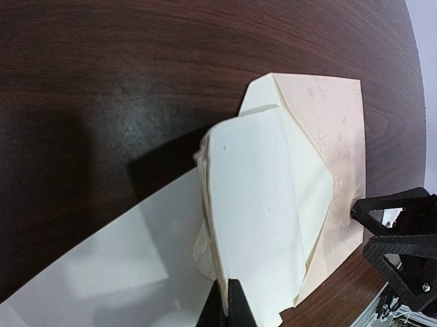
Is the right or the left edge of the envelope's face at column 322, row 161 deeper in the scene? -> Right.
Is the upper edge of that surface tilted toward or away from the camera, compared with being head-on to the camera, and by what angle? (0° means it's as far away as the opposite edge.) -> 7 degrees toward.
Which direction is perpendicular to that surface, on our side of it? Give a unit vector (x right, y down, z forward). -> x=0.51, y=0.07, z=-0.86
